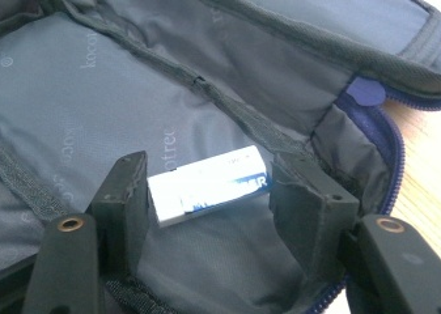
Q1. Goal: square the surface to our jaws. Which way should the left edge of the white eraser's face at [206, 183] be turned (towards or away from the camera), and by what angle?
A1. 0 degrees

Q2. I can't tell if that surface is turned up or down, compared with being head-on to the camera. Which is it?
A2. up

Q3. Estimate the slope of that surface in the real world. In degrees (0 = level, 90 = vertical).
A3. 2 degrees

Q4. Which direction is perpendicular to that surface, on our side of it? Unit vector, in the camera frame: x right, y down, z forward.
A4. (0.11, -0.43, -0.90)

